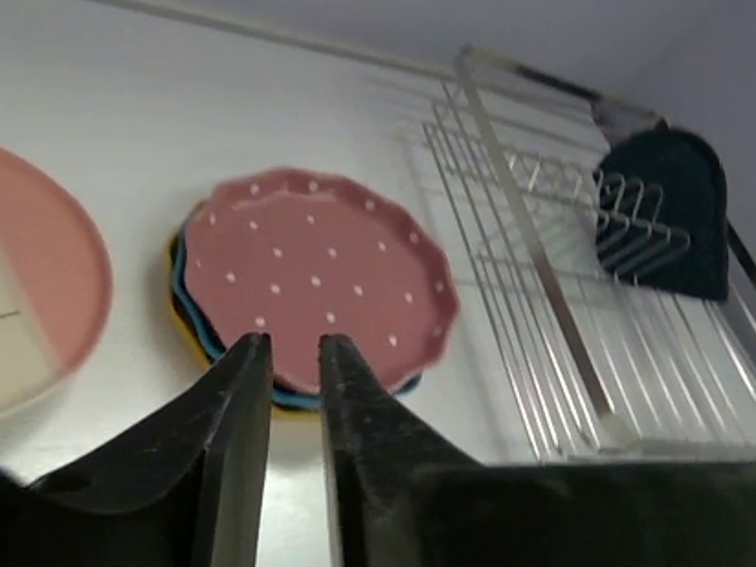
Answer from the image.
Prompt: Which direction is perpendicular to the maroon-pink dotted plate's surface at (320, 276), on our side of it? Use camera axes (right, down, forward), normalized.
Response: x=0.36, y=-0.60, z=-0.71

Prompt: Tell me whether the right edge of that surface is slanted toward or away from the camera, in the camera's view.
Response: Away from the camera

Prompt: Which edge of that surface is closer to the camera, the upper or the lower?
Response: The lower edge

